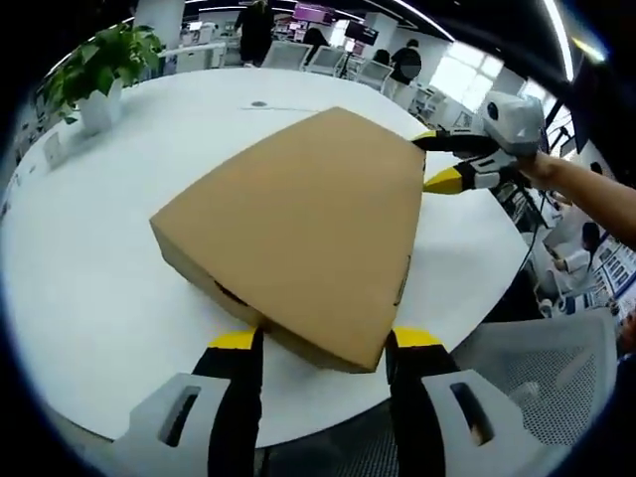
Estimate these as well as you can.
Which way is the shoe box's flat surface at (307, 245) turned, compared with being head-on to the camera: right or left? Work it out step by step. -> Normal (right, down, forward): (0.24, -0.56, -0.80)
Result: right
